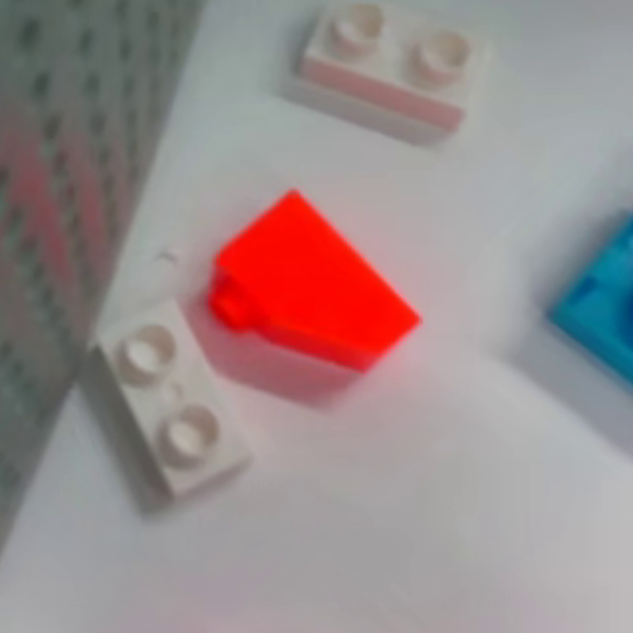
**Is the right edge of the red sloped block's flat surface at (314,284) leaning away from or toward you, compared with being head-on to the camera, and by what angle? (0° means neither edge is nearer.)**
Away by 6°

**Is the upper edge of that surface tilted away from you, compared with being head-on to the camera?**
Yep

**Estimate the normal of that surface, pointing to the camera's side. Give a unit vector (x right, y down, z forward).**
[0.11, -0.18, -0.98]

